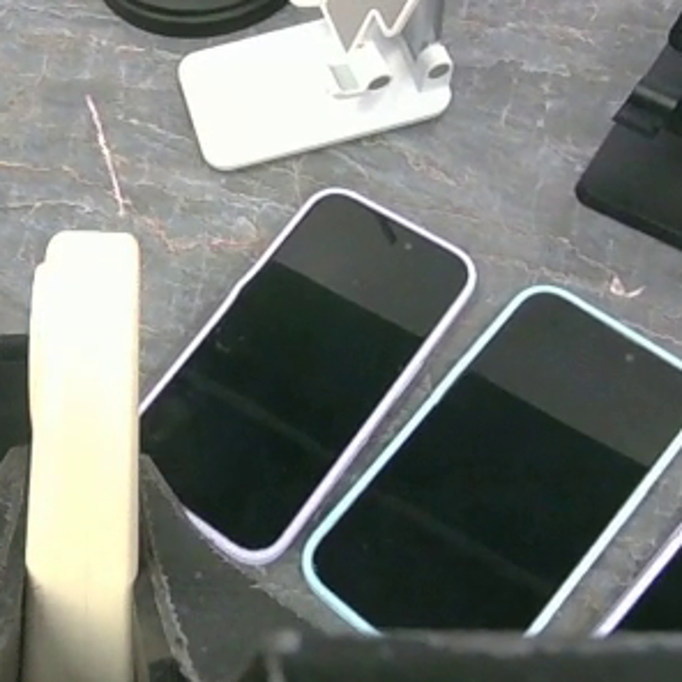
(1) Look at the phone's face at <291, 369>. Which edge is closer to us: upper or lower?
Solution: the lower edge
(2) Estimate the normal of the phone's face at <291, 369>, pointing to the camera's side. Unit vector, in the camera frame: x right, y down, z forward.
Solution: x=0.07, y=-0.40, z=-0.91
